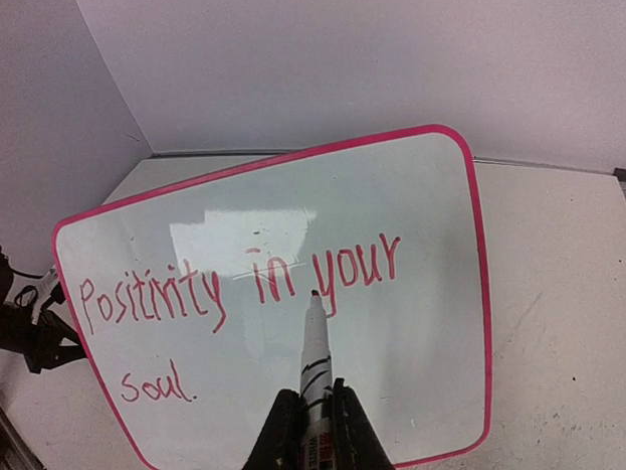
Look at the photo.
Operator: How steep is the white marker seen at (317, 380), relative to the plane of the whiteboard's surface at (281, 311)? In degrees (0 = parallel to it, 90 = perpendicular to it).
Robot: 77°
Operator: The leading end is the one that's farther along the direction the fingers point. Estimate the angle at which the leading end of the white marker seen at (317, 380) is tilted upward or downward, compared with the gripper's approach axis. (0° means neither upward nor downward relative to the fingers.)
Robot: down by 5°
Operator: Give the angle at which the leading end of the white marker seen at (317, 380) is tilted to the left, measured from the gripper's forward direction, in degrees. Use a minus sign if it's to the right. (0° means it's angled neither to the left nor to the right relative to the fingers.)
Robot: -1
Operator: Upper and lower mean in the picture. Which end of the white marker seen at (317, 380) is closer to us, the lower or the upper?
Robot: lower
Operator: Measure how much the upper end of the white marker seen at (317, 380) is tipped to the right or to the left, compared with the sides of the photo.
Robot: 0°
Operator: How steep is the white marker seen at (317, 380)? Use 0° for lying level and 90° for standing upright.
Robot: 24°
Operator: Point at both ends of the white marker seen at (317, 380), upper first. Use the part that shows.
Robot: (317, 291) and (316, 469)
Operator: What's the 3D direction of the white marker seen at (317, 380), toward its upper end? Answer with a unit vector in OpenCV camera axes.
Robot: [0.01, -0.38, 0.93]
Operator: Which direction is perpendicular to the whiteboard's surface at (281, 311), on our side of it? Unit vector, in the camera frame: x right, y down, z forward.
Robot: [-0.08, 0.17, -0.98]
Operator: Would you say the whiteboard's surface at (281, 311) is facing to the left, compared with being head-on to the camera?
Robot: yes
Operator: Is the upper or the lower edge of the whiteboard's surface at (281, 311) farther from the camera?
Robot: lower
